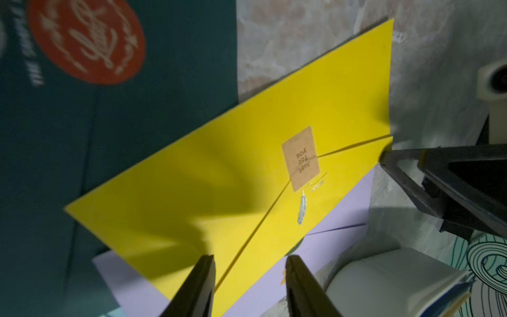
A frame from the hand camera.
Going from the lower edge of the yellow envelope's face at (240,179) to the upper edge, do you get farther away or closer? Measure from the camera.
Closer
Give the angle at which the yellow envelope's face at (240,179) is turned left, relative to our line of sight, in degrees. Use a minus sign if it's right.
-27
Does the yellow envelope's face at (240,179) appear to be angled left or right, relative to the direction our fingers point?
Right
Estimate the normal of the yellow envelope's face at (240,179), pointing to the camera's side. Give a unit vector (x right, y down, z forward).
x=0.49, y=0.26, z=-0.83
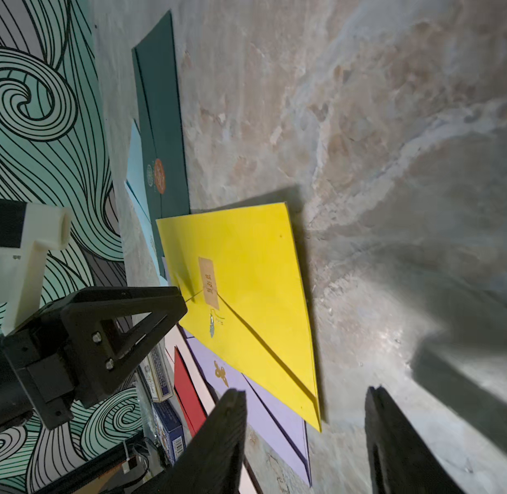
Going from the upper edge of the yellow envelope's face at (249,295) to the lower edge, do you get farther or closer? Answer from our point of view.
Farther
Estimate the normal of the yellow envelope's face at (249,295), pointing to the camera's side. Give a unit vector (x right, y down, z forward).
x=-0.83, y=0.18, z=-0.52
